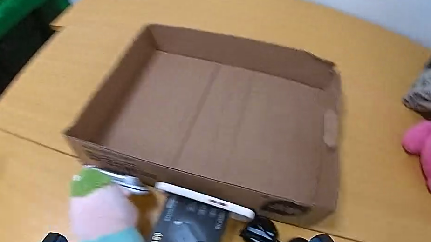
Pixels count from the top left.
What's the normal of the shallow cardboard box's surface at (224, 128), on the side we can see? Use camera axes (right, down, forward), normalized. (0.04, -0.60, -0.80)
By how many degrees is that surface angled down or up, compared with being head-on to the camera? up by 35 deg
